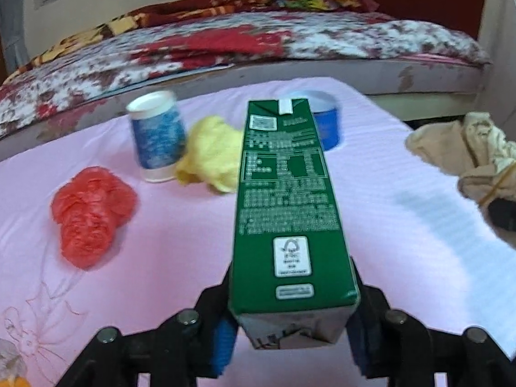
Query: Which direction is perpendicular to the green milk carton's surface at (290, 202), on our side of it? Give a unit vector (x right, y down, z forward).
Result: x=-0.09, y=-0.73, z=-0.68
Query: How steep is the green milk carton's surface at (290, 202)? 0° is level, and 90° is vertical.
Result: 1°
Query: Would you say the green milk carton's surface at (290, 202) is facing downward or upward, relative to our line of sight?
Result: up
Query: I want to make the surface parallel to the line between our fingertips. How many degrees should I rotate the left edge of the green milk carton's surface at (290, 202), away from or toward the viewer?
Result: turn it 1° toward the viewer
